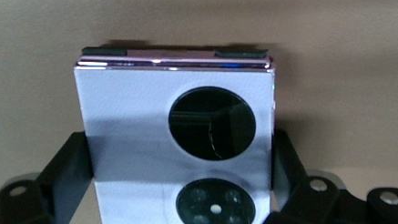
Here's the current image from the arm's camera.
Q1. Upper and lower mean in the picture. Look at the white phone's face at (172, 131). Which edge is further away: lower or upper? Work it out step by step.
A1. Normal (right, down, forward): (-0.12, 0.55, -0.83)
Result: Lower

